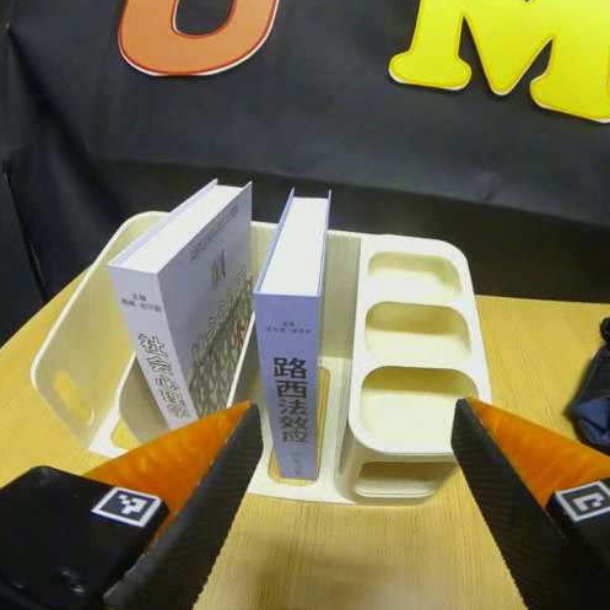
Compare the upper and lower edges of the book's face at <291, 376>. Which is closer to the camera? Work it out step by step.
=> Normal (right, down, forward): (-0.07, 0.60, -0.80)
Result: upper
